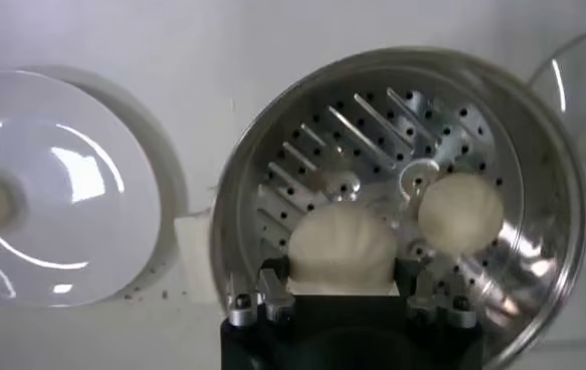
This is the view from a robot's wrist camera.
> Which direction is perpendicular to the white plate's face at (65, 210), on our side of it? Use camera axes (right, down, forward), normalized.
(-0.08, 0.23, -0.97)
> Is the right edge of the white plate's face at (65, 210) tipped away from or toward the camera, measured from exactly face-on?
toward
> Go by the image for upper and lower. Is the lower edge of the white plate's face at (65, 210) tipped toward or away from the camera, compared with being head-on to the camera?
away
